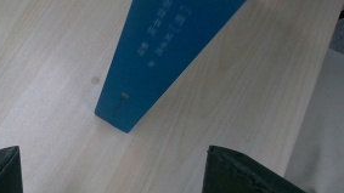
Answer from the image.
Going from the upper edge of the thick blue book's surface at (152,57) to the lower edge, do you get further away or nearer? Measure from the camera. Further away
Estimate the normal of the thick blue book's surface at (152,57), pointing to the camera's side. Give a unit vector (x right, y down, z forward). (-0.38, 0.76, -0.52)
